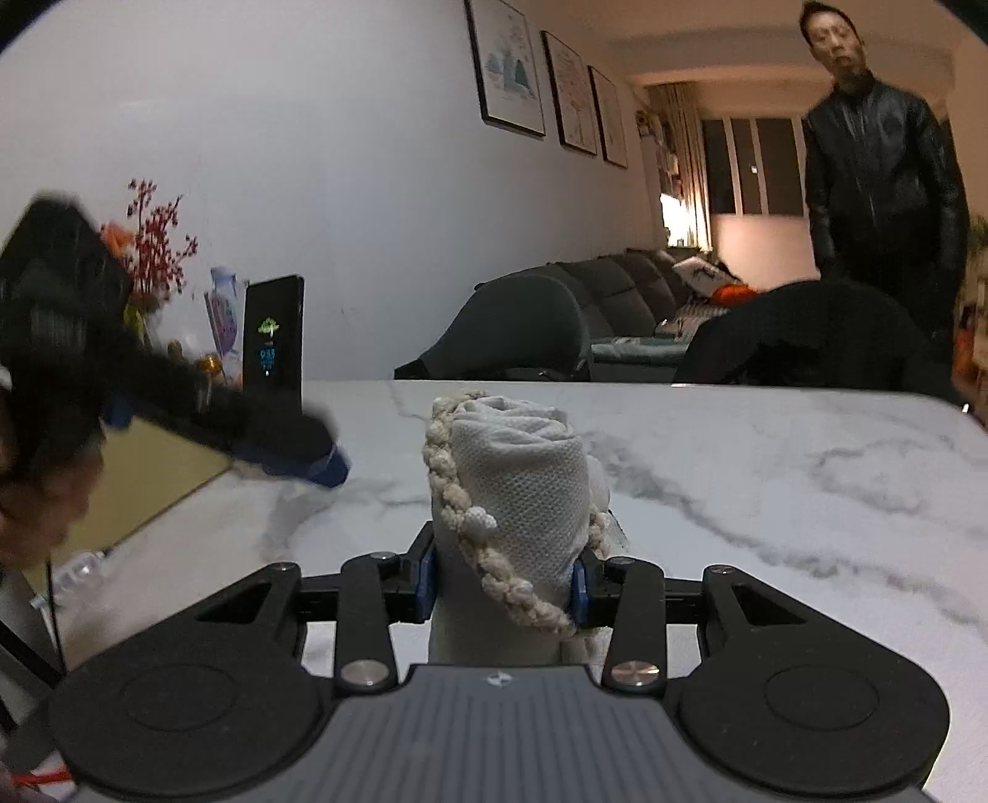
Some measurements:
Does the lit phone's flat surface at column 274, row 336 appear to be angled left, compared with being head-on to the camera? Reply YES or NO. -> YES
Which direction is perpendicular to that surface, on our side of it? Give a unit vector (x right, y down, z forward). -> [-0.17, -0.01, -0.98]
